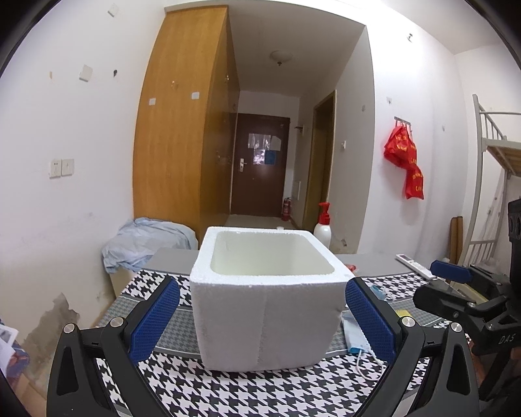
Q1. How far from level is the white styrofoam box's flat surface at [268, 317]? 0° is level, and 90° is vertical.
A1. 90 degrees

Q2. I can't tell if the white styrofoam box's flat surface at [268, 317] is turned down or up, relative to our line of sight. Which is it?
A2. down

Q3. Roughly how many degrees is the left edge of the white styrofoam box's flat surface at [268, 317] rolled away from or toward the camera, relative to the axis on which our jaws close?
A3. toward by 7 degrees

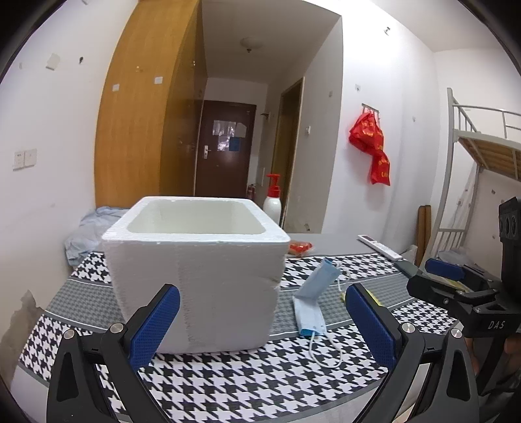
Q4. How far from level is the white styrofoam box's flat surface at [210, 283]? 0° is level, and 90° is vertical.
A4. 90 degrees

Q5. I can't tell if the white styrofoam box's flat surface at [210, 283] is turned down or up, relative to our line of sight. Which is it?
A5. down

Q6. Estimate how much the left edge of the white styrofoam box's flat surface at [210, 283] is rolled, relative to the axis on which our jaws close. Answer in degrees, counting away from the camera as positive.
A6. -17

